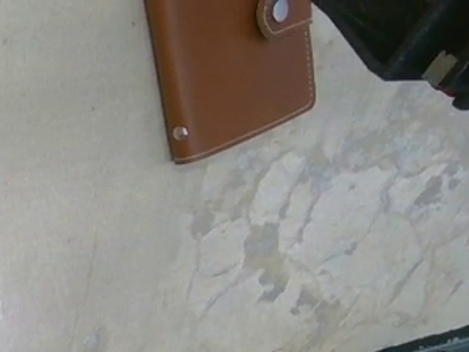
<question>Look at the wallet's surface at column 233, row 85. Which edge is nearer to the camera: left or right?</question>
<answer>left</answer>
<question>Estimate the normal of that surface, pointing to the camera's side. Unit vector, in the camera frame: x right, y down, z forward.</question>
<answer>x=0.69, y=0.09, z=-0.72</answer>
